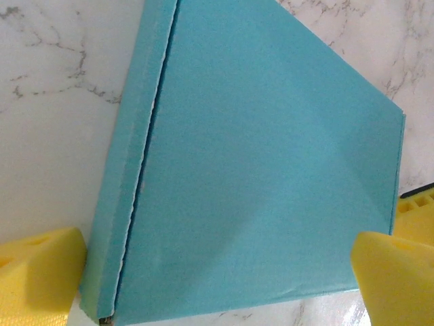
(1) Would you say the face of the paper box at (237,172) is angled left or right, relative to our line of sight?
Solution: Right
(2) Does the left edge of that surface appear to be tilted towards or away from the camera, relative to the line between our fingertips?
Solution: Towards the camera
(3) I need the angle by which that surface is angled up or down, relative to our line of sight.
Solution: 2 degrees down
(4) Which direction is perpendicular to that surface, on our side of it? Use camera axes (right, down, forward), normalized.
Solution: (0.56, 0.00, -0.83)
